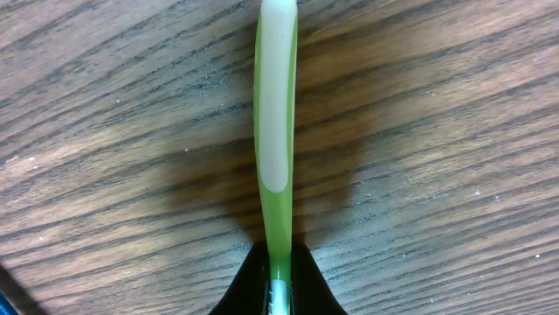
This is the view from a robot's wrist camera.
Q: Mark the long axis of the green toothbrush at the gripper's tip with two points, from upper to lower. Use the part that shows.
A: column 271, row 0 and column 280, row 314
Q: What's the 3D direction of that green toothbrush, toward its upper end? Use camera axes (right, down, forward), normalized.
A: (-0.03, -0.95, -0.32)
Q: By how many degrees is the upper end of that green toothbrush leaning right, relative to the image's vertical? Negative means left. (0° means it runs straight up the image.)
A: -2
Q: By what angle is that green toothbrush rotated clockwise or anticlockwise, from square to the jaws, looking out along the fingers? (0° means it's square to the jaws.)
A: 2° anticlockwise.
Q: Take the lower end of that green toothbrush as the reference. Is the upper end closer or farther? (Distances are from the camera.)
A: Closer.
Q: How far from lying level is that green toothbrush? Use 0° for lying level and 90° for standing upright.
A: 4°.
